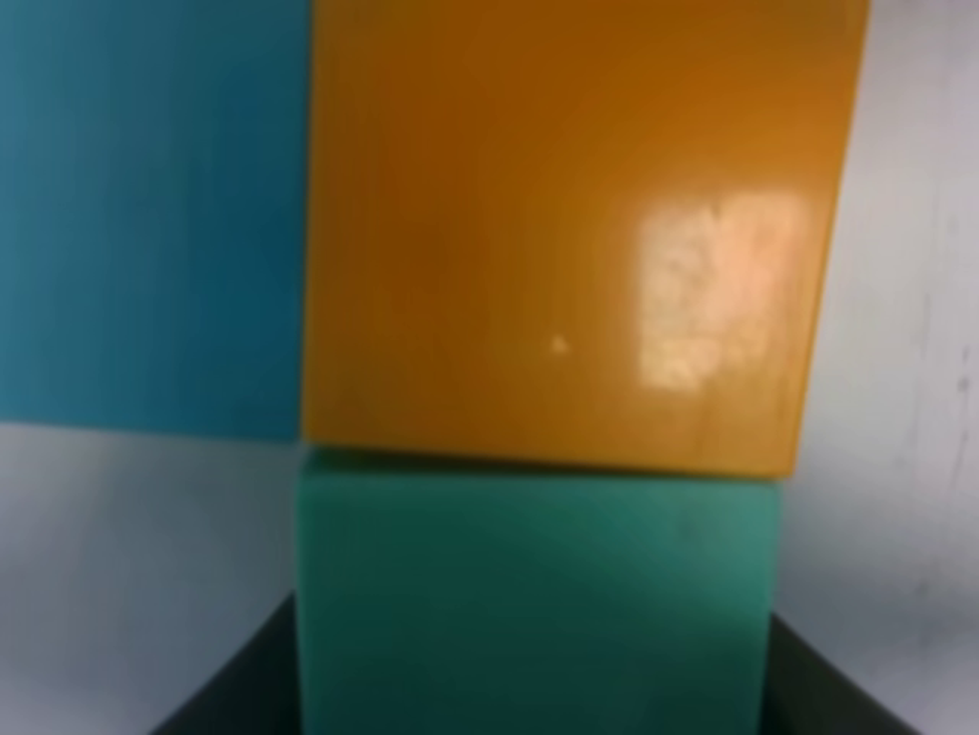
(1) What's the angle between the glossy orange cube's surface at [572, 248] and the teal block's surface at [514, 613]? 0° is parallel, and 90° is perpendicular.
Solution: 1 degree.
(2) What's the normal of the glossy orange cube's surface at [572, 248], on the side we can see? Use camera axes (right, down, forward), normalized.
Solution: [0.00, 0.21, -0.98]
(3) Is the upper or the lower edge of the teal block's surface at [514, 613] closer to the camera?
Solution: The upper edge.
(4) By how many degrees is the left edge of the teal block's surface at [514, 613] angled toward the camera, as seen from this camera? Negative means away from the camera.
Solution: 3
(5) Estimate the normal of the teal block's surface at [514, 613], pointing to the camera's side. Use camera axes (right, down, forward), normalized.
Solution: [0.02, 0.22, -0.98]
